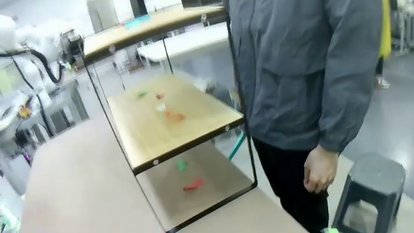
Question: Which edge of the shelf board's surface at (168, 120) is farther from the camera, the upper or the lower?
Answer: Upper.

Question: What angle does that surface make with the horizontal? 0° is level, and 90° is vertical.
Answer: 0 deg.

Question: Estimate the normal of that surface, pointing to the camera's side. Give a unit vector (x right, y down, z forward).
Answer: x=-0.22, y=-0.87, z=-0.44

